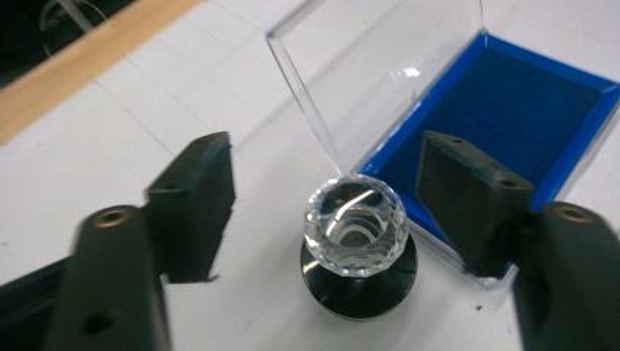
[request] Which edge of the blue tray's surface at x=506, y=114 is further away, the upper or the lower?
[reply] Upper
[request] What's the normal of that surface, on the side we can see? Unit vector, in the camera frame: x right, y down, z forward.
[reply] (-0.13, -0.45, -0.88)
